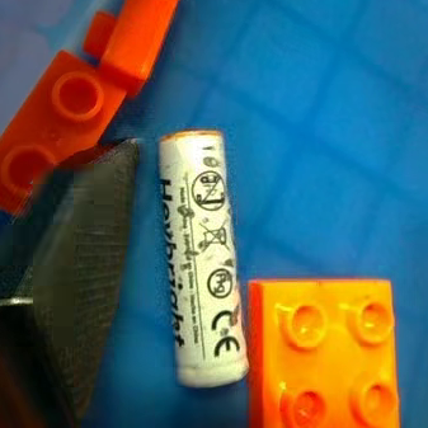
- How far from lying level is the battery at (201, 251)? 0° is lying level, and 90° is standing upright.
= 0 degrees
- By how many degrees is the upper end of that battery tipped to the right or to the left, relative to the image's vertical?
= left by 5 degrees
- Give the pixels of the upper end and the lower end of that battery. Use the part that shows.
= (190, 129) and (213, 387)
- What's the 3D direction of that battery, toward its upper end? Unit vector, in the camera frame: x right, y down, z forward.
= x=-0.10, y=-1.00, z=0.02
